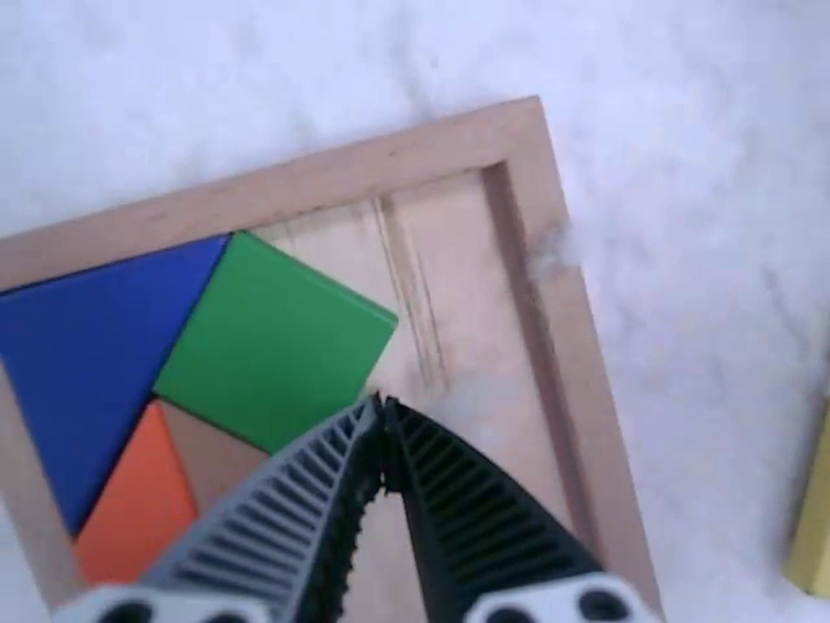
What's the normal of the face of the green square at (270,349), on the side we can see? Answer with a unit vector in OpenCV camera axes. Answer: (0.08, 0.12, -0.99)
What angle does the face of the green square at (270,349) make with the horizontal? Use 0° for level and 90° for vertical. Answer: 2 deg
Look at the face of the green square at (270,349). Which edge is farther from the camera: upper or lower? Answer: the lower edge
